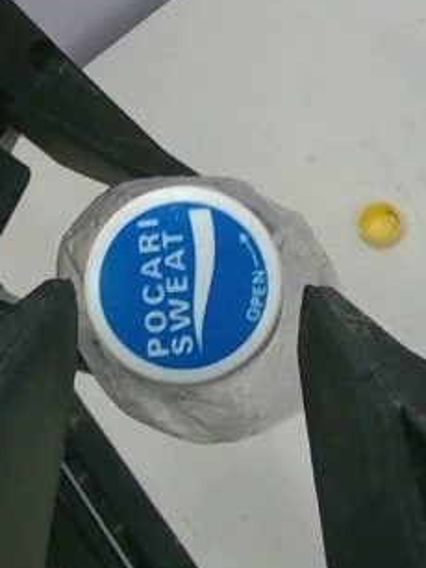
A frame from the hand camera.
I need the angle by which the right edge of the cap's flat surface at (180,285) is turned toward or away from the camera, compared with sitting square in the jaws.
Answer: 4° toward.
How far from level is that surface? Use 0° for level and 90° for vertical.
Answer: 24°.
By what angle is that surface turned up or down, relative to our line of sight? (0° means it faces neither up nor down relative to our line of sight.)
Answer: 3° up.
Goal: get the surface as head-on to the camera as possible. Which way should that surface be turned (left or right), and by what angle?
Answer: Turn it 6° right.
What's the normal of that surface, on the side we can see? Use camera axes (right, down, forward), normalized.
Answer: x=-0.06, y=-0.06, z=-1.00
